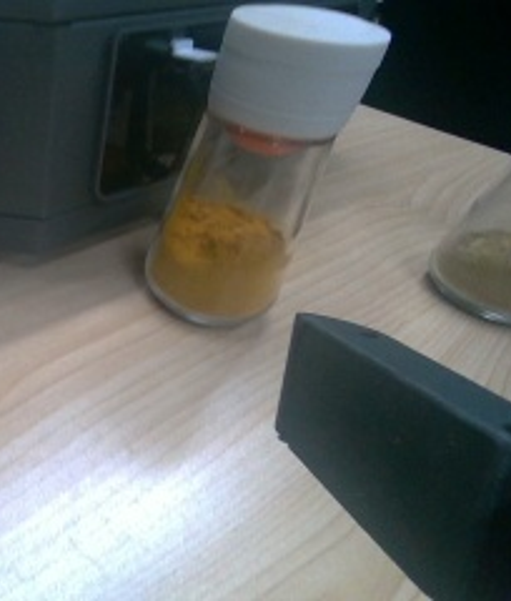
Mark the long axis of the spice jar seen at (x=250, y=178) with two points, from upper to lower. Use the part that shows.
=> (x=316, y=7) and (x=194, y=320)
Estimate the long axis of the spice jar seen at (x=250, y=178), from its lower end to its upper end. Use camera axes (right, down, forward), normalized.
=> (0.33, -0.77, -0.55)
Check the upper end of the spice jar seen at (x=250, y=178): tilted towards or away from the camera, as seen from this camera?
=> towards the camera
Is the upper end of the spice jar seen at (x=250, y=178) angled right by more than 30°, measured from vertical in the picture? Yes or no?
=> no
